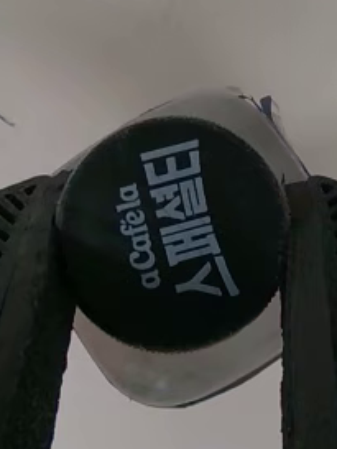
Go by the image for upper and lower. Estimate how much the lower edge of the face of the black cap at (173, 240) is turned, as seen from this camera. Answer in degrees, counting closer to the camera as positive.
-8
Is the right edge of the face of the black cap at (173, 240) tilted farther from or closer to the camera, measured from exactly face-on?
closer to the camera
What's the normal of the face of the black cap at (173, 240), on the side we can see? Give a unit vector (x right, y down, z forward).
[-0.15, 0.12, -0.98]
